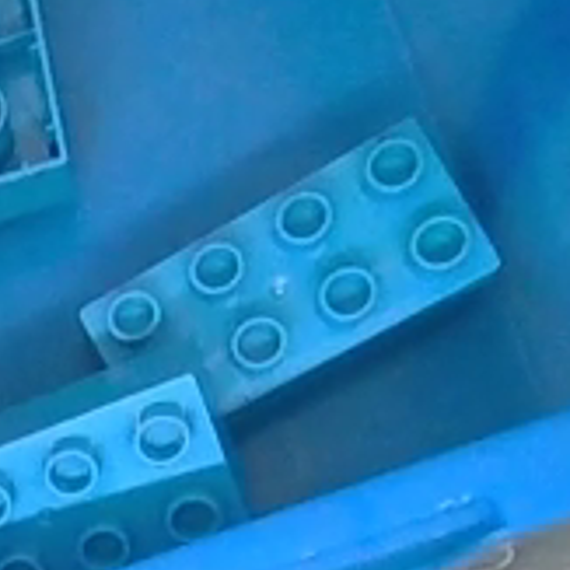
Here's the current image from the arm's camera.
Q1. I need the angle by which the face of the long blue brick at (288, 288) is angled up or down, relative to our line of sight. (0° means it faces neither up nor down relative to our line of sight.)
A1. 18 degrees up

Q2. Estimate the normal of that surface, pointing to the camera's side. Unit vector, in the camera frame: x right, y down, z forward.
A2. x=0.07, y=-0.31, z=-0.95

